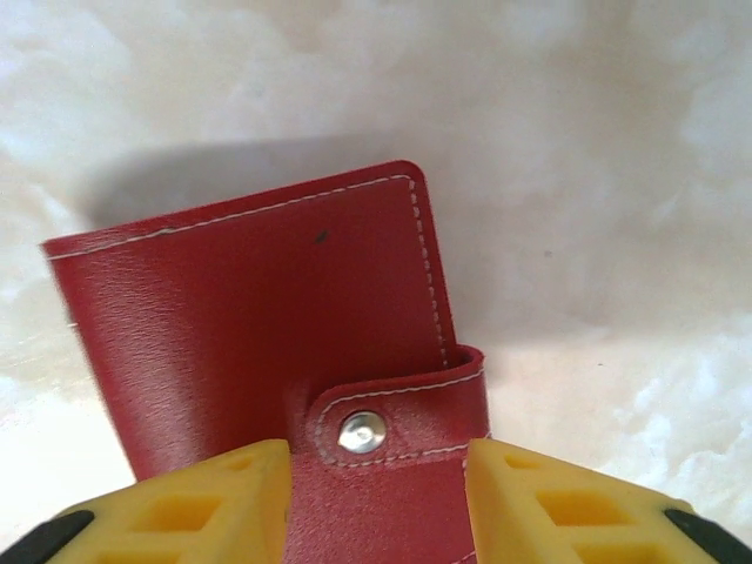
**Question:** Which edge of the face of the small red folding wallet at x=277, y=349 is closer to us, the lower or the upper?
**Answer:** Upper

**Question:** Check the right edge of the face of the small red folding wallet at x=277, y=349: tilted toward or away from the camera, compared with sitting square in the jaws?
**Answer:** Away

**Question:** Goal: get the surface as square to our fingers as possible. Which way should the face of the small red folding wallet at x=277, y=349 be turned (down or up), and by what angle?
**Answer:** Turn it down by 12°

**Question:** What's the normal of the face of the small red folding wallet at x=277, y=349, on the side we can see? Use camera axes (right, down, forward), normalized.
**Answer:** (0.14, 0.22, -0.96)

